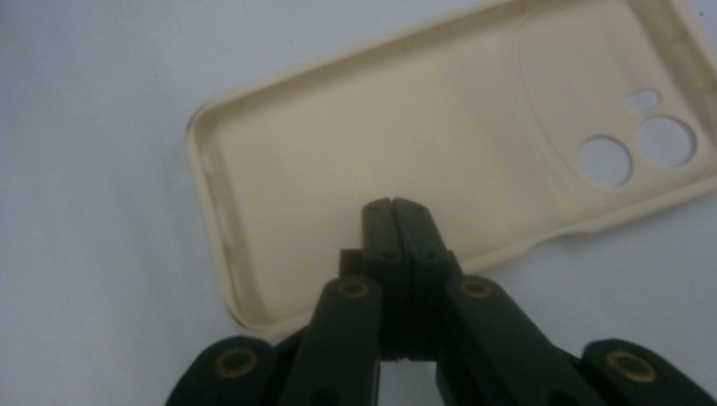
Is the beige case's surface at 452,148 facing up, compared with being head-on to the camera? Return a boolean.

true

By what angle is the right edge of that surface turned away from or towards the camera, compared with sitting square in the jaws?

towards the camera by 6°

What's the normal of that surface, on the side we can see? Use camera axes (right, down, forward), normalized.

x=-0.10, y=-0.17, z=-0.98

